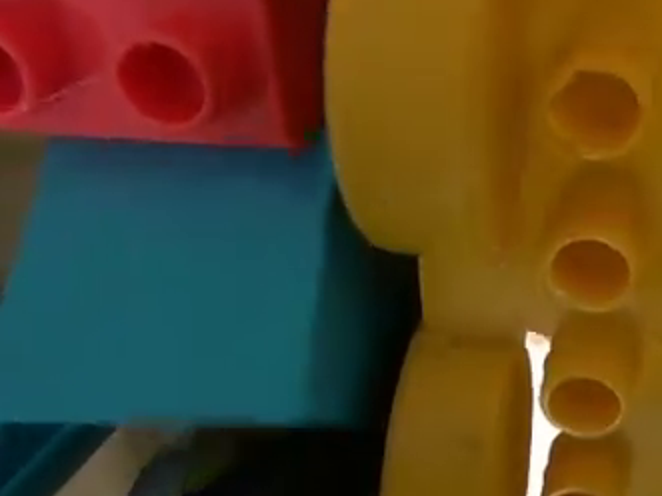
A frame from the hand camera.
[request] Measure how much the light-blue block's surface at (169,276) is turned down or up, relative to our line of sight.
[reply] Up by 1°
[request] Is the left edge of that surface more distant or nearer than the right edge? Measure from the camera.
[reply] More distant
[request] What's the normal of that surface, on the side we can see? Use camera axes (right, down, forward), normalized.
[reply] (-0.38, -0.04, -0.92)
